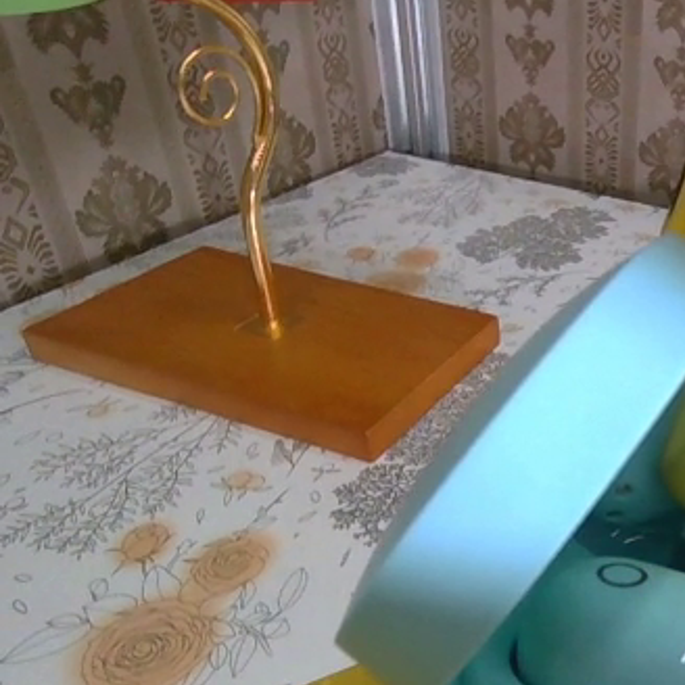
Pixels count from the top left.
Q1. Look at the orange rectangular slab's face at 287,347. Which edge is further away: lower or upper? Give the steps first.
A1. Normal (right, down, forward): [-0.15, -0.84, -0.52]
Result: The upper edge

